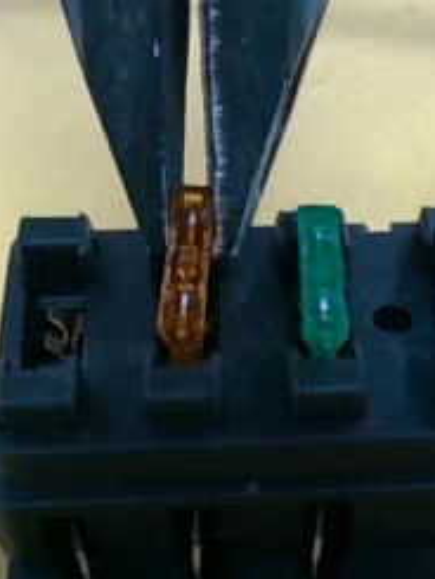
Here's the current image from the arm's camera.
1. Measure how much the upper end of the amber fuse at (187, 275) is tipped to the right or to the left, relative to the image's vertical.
6° right
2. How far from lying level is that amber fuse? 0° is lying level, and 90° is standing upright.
18°
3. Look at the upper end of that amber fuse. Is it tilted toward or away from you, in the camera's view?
away
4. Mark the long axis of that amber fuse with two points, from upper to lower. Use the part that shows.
(197, 183) and (178, 362)
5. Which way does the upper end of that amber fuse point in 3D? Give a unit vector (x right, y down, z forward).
(0.10, -0.87, 0.49)
